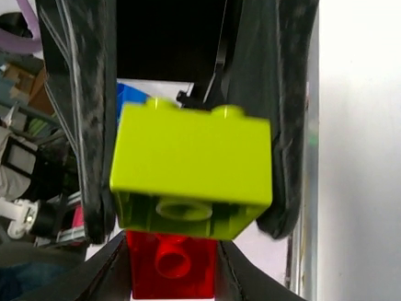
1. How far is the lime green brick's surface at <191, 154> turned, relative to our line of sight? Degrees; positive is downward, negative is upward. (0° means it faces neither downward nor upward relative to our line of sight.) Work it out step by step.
Normal (right, down, forward): (0.19, -0.37, -0.91)
Result: -21
